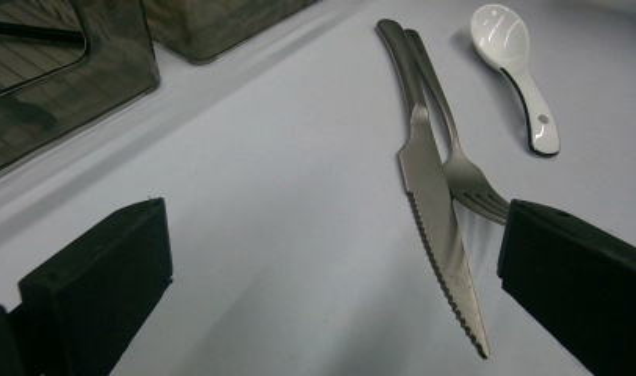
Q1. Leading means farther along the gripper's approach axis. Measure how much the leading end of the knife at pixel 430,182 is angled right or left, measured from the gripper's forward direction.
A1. 3 degrees right

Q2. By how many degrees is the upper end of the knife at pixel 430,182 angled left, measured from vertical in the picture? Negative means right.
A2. 13

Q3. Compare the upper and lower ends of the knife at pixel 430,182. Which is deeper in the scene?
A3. upper

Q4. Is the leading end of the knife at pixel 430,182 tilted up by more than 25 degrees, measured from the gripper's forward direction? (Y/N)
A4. Y

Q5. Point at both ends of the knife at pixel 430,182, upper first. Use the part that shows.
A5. 392,16 and 469,359

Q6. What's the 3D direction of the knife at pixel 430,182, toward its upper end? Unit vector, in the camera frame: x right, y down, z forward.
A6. x=0.02, y=-0.80, z=0.60

